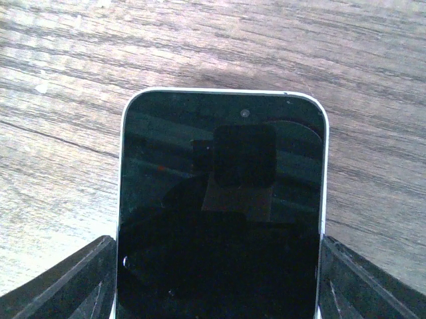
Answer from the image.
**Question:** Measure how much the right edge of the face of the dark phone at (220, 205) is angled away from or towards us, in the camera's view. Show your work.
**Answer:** Normal (right, down, forward): x=-0.07, y=-0.02, z=-1.00
Result: Towards by 2°

